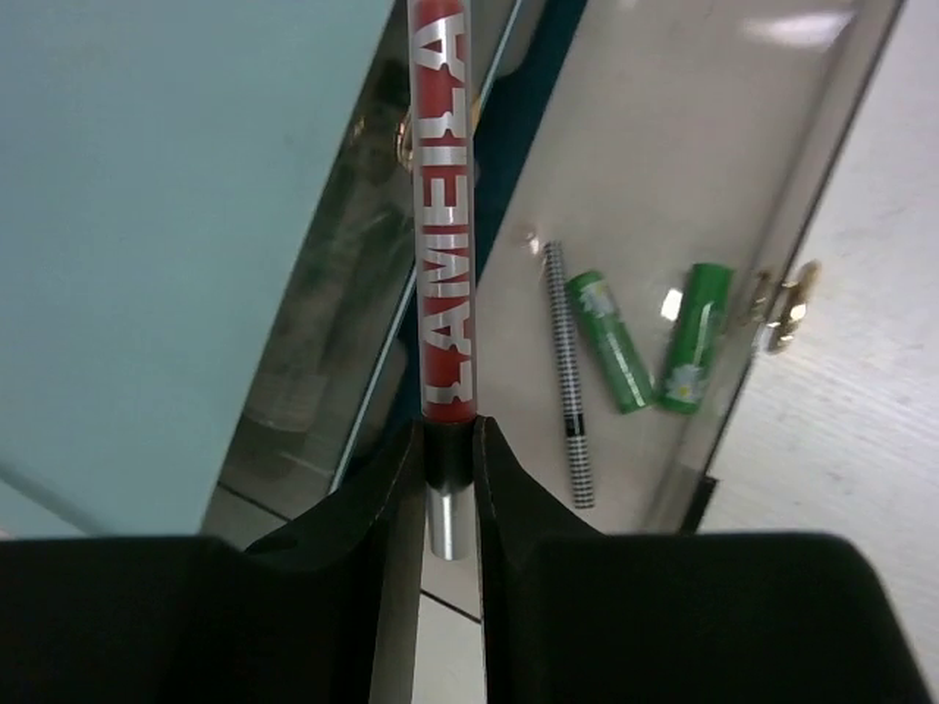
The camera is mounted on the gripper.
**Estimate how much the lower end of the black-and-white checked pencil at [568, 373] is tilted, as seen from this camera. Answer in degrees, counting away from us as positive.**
-3

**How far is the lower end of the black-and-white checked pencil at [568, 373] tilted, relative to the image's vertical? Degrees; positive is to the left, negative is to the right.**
-7

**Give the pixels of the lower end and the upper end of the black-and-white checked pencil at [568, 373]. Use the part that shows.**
[584, 508] and [551, 241]

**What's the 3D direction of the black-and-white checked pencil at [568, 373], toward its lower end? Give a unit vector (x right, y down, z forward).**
[0.11, 0.99, -0.10]

